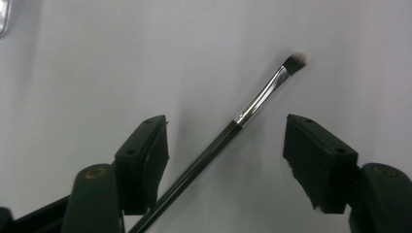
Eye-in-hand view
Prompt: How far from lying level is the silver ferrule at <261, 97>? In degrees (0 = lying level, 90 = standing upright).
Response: 0°

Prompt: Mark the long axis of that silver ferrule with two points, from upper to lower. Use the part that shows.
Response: <286, 69> and <238, 124>

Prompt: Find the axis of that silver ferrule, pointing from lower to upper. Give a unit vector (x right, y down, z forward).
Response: (0.66, -0.75, -0.04)

